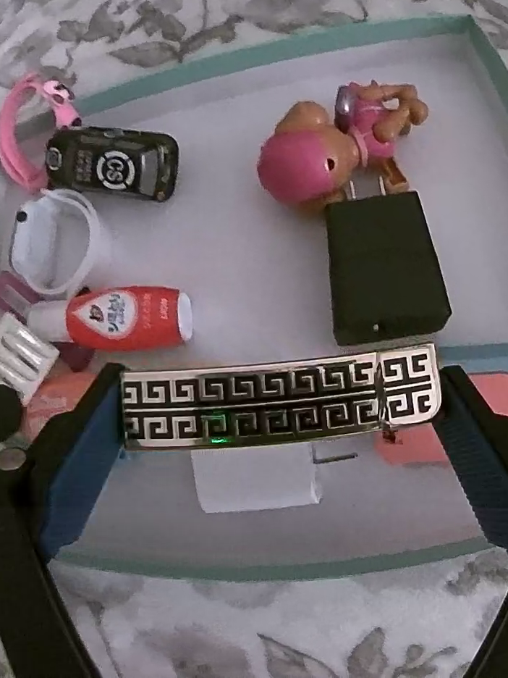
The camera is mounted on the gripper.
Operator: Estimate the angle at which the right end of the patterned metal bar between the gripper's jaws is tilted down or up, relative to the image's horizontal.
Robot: up by 7 deg
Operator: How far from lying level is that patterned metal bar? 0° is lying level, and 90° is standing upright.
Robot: 10 deg
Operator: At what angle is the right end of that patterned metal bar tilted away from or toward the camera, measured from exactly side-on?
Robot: toward by 1 deg
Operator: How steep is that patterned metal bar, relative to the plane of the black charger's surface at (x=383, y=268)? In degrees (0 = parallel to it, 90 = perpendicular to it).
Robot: 9 deg
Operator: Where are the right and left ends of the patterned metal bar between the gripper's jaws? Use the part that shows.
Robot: (x=440, y=378) and (x=121, y=417)
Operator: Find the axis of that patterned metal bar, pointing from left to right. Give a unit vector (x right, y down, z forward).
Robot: (0.99, -0.12, -0.06)
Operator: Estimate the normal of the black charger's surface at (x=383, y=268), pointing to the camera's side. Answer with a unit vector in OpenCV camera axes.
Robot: (-0.24, -0.22, -0.94)
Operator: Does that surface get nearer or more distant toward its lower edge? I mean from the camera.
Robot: nearer
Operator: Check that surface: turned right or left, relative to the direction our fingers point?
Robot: left
